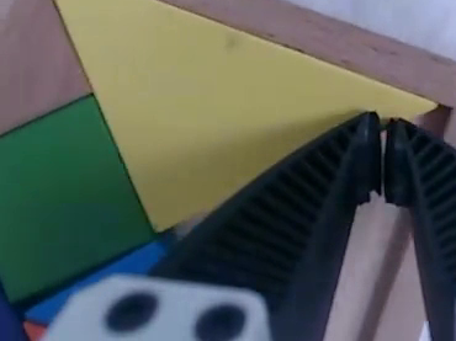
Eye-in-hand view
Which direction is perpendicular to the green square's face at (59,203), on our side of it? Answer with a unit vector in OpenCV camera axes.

[-0.28, 0.18, -0.95]

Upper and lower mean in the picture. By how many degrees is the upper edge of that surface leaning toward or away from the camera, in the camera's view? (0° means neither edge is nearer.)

13° toward

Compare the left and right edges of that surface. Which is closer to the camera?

right

